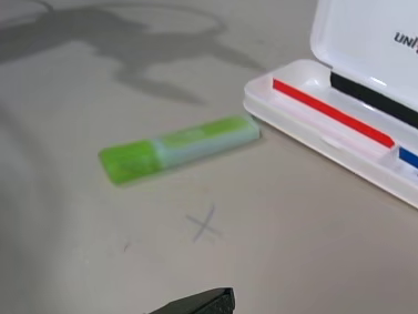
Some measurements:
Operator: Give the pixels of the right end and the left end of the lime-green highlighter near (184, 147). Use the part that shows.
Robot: (258, 125) and (105, 172)
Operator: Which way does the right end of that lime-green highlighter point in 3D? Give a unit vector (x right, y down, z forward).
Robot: x=0.90, y=-0.32, z=0.31
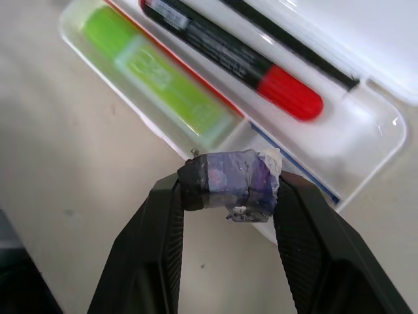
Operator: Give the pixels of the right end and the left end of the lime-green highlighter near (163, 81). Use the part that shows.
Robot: (223, 137) and (91, 14)
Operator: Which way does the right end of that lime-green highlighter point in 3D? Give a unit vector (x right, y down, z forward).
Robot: x=0.70, y=0.68, z=-0.22
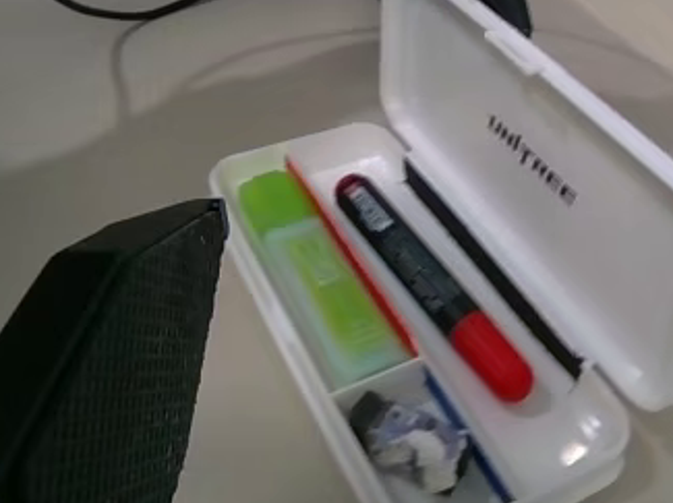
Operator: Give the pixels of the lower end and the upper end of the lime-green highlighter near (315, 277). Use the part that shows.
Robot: (372, 381) and (258, 174)
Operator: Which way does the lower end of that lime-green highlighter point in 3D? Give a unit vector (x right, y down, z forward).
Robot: x=0.39, y=0.65, z=-0.66
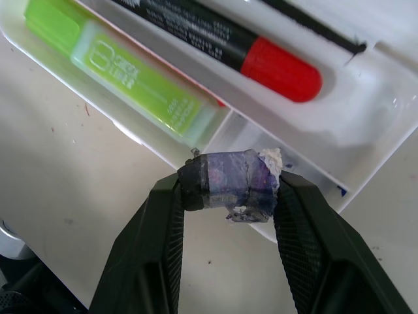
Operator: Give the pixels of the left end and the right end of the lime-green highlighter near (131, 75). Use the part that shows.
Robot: (30, 0) and (206, 131)
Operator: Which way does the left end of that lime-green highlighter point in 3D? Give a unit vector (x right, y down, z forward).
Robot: x=-0.79, y=-0.60, z=0.11
